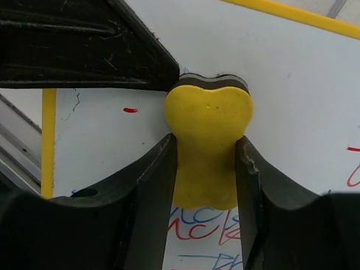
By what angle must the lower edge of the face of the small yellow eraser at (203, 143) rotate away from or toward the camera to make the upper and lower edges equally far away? Turn it toward the camera by 31°
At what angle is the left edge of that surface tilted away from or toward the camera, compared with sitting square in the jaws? Toward the camera by 1°
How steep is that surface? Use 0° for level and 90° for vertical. 31°
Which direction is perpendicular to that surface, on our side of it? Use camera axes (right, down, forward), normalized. [-0.10, 0.49, -0.87]
